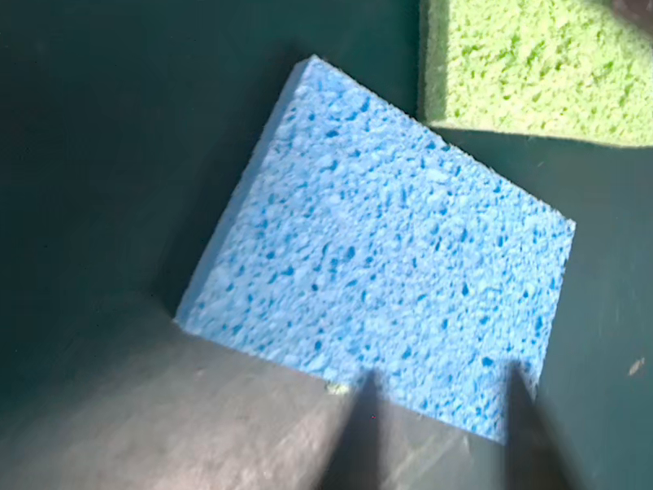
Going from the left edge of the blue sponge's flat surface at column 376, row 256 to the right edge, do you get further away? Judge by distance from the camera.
Yes
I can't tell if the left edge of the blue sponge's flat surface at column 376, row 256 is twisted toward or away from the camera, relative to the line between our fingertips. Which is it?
Toward
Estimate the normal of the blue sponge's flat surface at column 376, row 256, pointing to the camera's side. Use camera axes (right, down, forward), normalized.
x=0.36, y=0.11, z=-0.92
